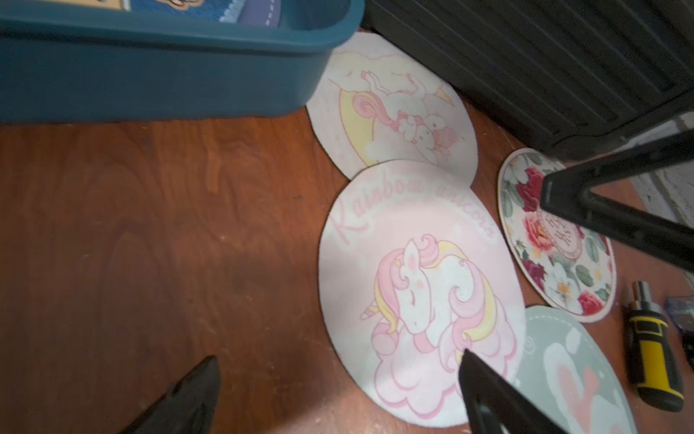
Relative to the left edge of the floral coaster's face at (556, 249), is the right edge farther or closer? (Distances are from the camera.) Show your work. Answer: Normal (right, down, forward): x=0.35, y=-0.33, z=-0.88
Result: farther
